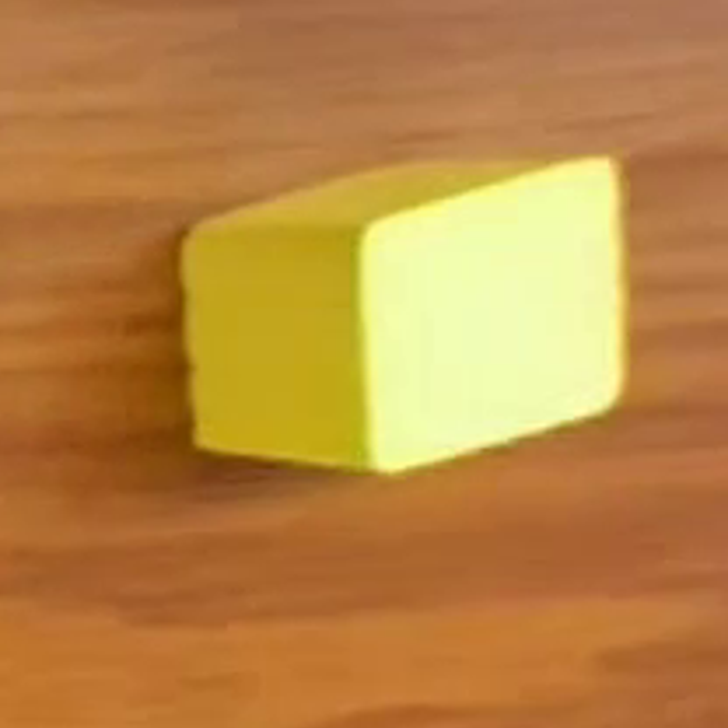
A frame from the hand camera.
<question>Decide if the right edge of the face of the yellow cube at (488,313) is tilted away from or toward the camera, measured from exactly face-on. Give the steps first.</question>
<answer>Normal (right, down, forward): [0.67, 0.05, -0.74]
Result: Away from the camera</answer>
